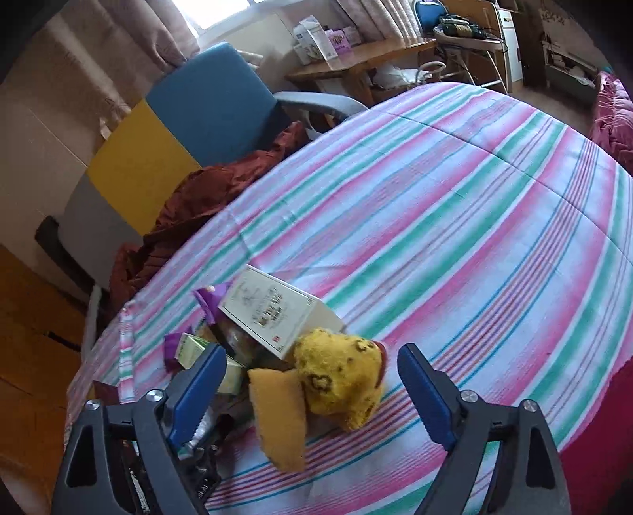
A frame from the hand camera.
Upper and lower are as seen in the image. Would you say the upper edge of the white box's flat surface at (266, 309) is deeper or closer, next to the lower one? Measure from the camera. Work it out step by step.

Normal (right, down, forward): x=-0.45, y=-0.51, z=-0.73
Result: Deeper.

